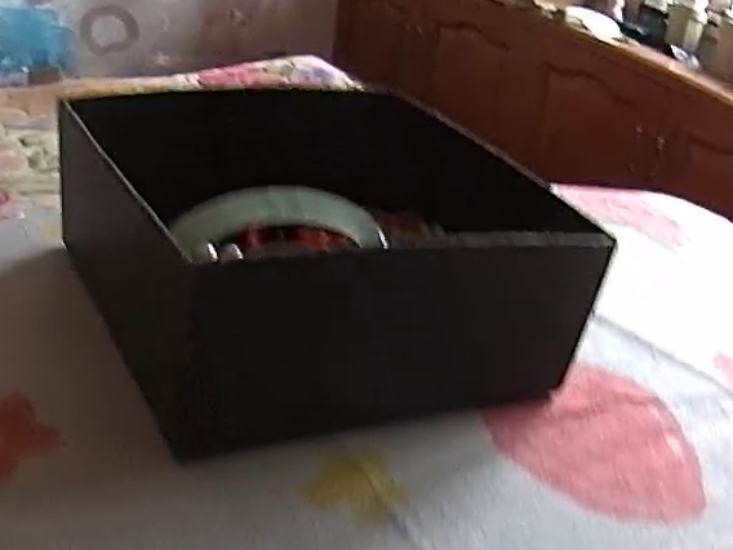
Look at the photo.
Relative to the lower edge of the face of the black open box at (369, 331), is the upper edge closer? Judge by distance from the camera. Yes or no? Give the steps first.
Normal (right, down, forward): [0.48, 0.49, -0.73]
Result: Yes.

